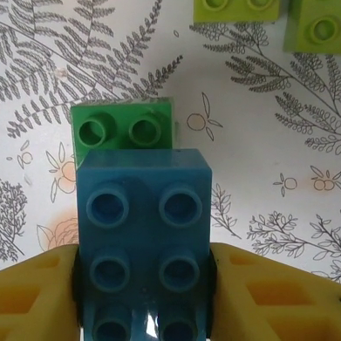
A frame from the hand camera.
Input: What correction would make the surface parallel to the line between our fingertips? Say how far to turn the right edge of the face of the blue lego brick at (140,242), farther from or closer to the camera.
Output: turn it 2 degrees farther from the camera
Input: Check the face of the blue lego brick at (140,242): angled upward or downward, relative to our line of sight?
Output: down
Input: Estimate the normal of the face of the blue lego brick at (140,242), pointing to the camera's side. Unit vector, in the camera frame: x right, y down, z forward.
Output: x=0.06, y=0.24, z=-0.97
